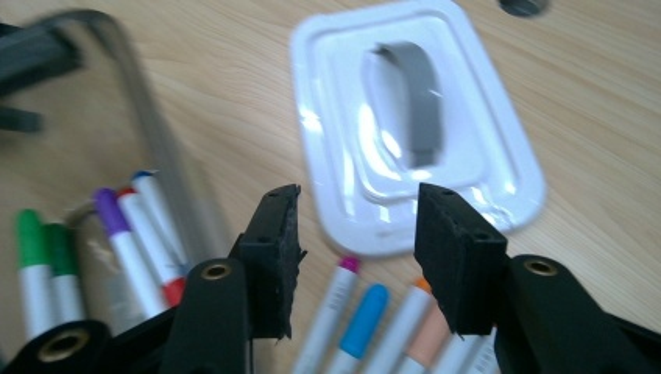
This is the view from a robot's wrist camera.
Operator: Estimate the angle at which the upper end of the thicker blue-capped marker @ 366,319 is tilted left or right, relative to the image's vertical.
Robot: 26° right
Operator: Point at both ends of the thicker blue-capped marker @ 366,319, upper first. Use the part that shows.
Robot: 382,285 and 349,354
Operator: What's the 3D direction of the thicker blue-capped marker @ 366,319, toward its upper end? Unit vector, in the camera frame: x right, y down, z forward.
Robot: [0.48, -0.82, 0.30]
